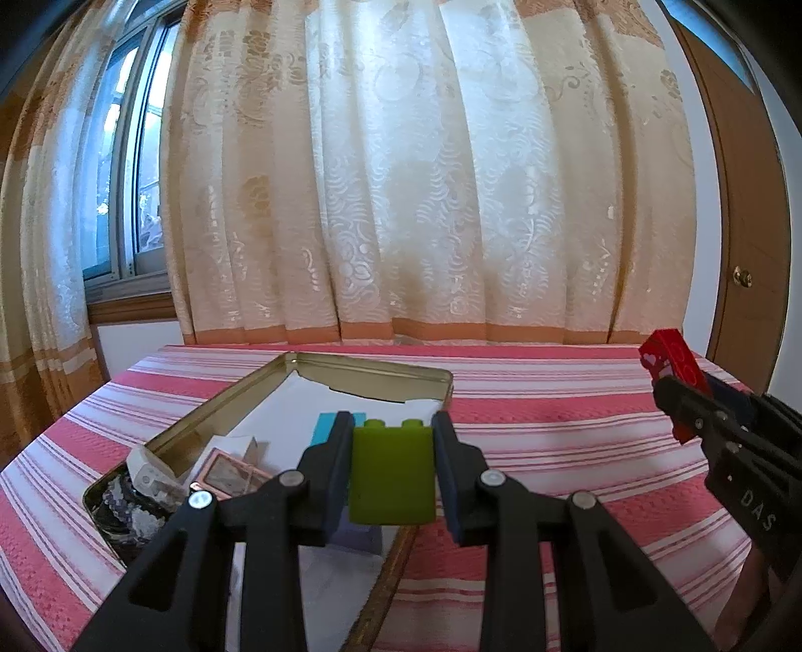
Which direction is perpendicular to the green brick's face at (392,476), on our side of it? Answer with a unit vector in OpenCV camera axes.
[-0.03, -0.52, -0.86]
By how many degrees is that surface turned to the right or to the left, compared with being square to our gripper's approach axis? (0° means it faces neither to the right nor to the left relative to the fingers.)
To the left by 5°
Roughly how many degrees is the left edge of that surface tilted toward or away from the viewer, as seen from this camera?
Away from the viewer by 3°
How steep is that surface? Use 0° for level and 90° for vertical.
42°
